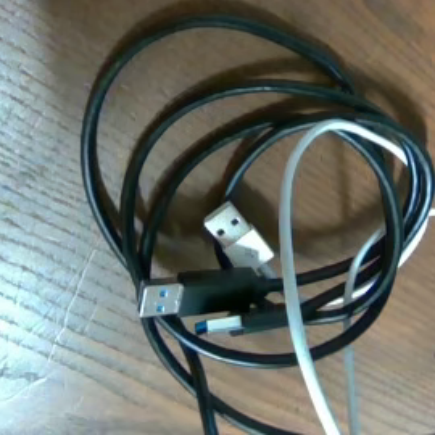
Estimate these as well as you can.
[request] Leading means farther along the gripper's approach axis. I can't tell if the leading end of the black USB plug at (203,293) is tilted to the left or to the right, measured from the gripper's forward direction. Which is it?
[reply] to the right
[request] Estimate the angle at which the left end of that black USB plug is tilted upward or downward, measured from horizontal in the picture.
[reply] 6 degrees downward
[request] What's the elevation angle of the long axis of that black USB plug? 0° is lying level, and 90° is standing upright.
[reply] 7 degrees
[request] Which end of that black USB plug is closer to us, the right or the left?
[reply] the left end
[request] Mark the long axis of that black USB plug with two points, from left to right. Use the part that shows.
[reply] (138,299) and (268,286)
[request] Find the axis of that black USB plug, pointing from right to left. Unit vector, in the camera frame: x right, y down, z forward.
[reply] (-0.93, 0.04, -0.36)
